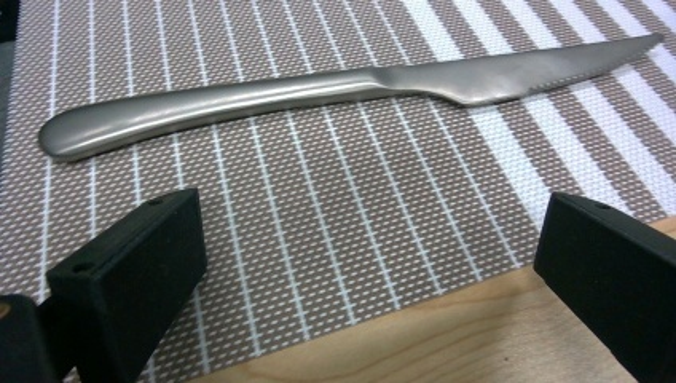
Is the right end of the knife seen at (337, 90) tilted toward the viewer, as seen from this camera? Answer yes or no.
No
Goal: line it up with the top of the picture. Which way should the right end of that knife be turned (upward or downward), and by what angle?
Turn it downward by 6 degrees
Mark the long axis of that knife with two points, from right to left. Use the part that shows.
(659, 54) and (32, 126)
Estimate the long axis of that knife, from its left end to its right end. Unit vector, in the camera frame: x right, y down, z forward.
[0.98, -0.15, 0.14]
